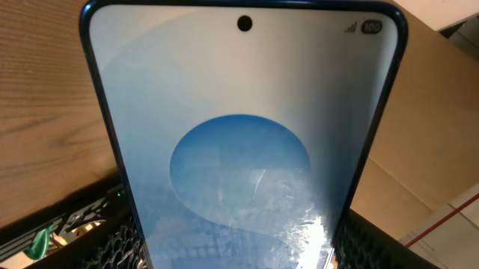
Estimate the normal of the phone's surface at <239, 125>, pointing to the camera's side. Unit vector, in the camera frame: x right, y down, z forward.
x=-0.02, y=0.45, z=-0.89
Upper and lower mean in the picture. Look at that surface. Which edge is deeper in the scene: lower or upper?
lower
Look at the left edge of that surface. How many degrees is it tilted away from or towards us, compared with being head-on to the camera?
away by 1°
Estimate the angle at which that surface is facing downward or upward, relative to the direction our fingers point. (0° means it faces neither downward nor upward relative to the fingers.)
down by 1°
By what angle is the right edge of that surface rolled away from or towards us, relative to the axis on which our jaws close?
towards by 1°
